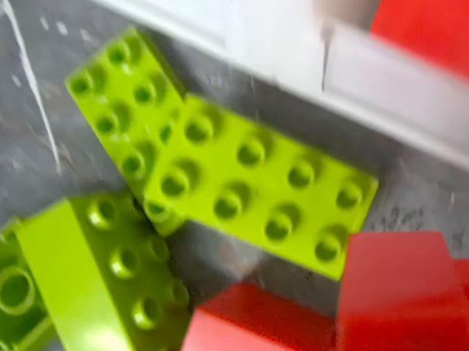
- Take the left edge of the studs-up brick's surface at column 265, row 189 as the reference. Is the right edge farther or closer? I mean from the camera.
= closer
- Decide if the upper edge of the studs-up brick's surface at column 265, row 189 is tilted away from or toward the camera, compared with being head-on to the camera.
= toward the camera
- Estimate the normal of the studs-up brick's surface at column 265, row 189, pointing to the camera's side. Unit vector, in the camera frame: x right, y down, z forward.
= (-0.23, 0.15, -0.96)
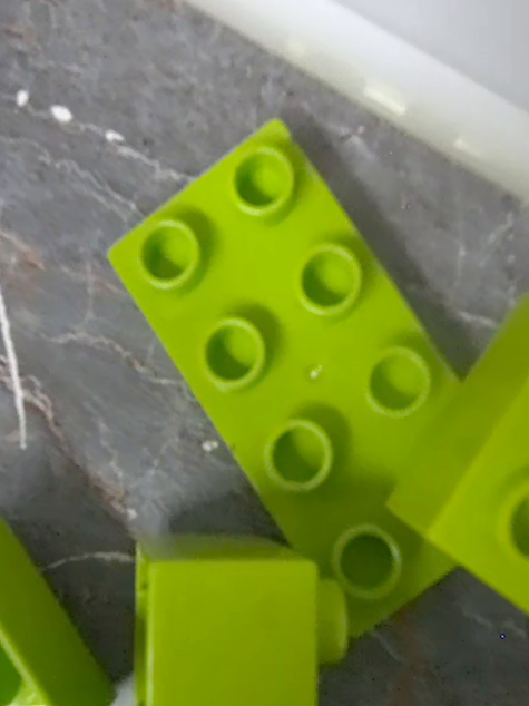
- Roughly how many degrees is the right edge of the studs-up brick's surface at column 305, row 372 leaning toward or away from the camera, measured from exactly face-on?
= 3° toward the camera
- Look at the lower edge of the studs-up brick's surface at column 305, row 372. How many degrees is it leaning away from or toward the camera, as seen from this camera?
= 7° toward the camera
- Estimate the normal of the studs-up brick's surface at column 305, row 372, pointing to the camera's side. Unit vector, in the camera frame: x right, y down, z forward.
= (-0.10, -0.14, -0.98)
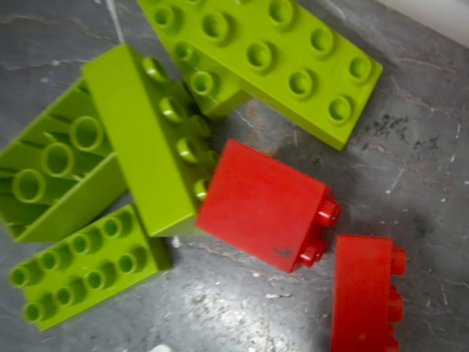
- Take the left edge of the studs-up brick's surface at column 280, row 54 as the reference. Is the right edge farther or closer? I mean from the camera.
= closer
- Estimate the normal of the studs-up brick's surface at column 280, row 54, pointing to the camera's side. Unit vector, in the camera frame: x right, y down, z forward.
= (-0.31, -0.06, -0.95)
